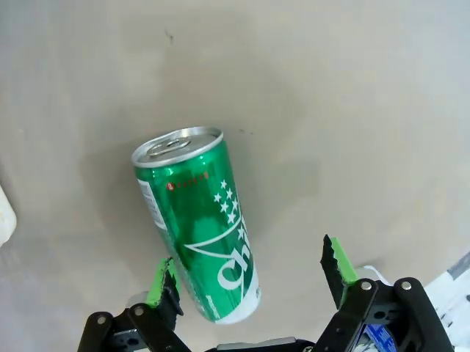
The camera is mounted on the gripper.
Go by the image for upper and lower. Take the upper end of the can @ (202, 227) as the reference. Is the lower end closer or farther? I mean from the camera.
farther
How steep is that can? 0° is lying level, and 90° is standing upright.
4 degrees
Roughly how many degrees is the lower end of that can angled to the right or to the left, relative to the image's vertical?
to the right by 18 degrees
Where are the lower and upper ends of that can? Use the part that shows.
(235, 322) and (173, 131)
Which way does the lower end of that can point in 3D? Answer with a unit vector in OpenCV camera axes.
x=0.21, y=0.91, z=0.36
